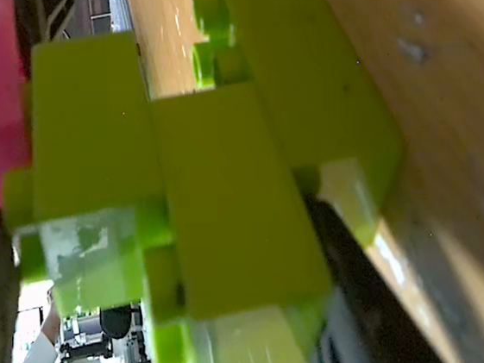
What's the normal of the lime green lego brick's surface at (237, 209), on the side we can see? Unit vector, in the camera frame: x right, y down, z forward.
x=0.05, y=-0.47, z=-0.88

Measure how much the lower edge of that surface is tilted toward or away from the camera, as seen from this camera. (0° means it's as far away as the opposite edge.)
Toward the camera by 26°.

